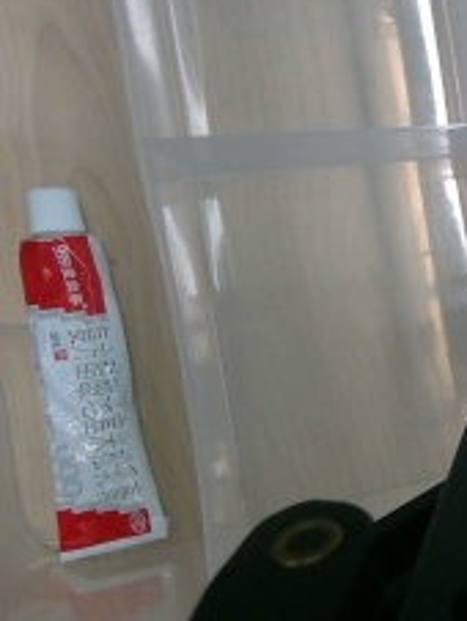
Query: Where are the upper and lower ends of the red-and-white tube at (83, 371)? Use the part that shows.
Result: (54, 188) and (111, 555)
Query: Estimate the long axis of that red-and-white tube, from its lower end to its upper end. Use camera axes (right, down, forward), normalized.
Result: (-0.13, -0.99, 0.01)
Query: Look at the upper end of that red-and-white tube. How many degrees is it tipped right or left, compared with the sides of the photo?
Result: 9 degrees left
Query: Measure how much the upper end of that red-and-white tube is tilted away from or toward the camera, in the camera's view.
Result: 3 degrees toward the camera
